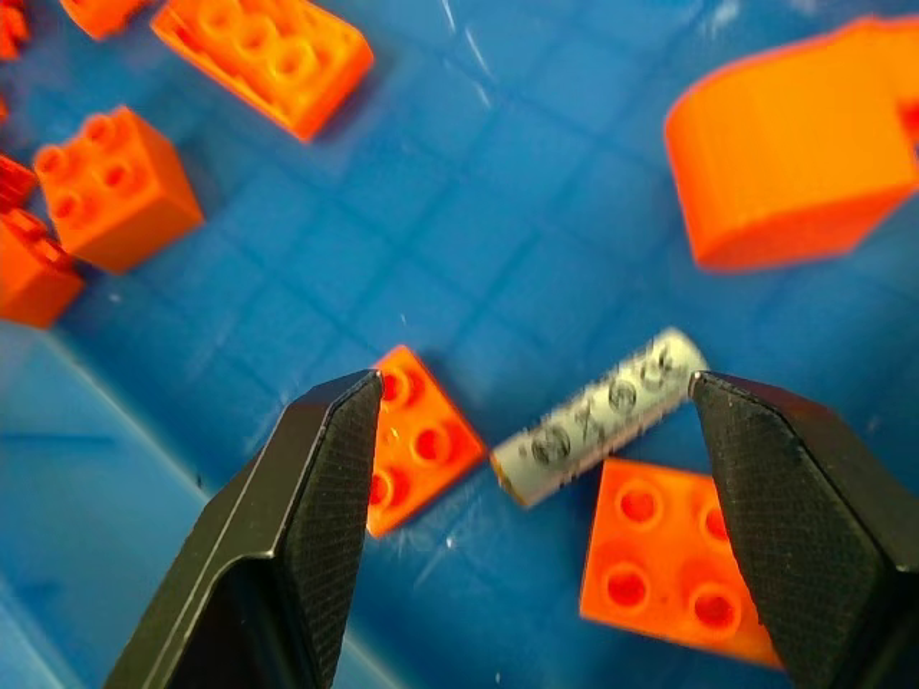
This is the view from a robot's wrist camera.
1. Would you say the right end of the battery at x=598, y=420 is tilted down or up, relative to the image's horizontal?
up
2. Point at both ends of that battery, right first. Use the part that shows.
x=696, y=346 and x=504, y=490
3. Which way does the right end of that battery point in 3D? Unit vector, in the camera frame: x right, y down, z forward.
x=0.80, y=-0.60, z=-0.01
